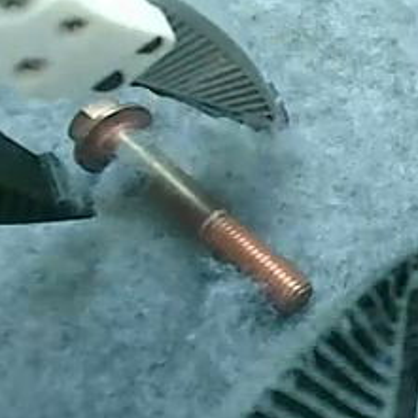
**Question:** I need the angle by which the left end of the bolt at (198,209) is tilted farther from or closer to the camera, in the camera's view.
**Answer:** Farther by 29 degrees

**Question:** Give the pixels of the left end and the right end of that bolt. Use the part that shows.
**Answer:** (83,108) and (306,302)

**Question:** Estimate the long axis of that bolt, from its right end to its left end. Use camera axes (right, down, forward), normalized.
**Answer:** [-0.64, -0.60, 0.47]

